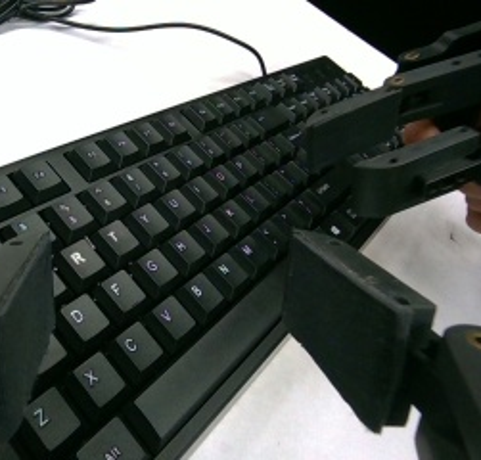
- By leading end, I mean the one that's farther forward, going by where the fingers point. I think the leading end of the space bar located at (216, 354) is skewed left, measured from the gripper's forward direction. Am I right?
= No
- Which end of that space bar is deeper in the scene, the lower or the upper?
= Upper
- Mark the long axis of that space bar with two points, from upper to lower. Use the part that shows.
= (290, 275) and (139, 436)
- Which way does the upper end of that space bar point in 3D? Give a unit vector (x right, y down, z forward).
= x=0.51, y=-0.41, z=0.76
